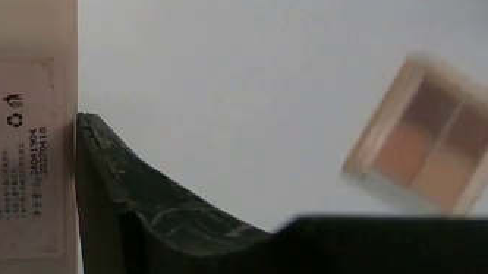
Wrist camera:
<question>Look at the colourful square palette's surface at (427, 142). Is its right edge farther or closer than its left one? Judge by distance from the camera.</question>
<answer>Farther</answer>
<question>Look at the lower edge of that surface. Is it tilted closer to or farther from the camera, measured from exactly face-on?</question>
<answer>Farther</answer>
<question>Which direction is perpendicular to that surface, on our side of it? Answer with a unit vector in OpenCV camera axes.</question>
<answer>(0.44, 0.24, -0.86)</answer>
